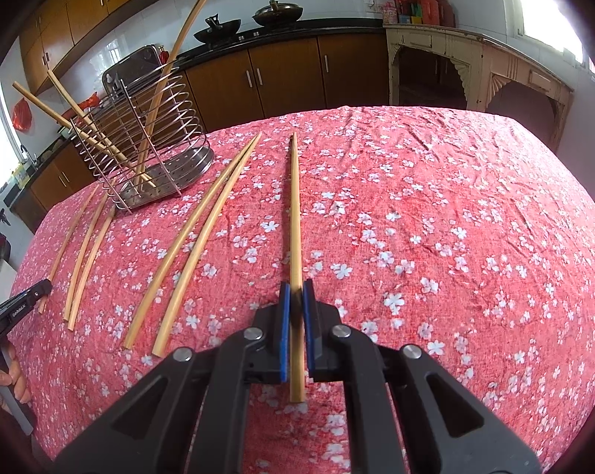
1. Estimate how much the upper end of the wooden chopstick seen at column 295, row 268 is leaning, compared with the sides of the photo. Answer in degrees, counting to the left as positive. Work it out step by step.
Ends: upper column 294, row 132; lower column 297, row 402
Result: 0
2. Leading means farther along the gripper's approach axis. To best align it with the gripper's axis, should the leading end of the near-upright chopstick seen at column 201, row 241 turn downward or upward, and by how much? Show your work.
Ends: upper column 261, row 132; lower column 157, row 355
Axis, lower to upper (right, down, forward): (0.16, -0.79, 0.59)
Fingers: (-0.01, -0.27, 0.96)
Result: Turn it downward by 38 degrees
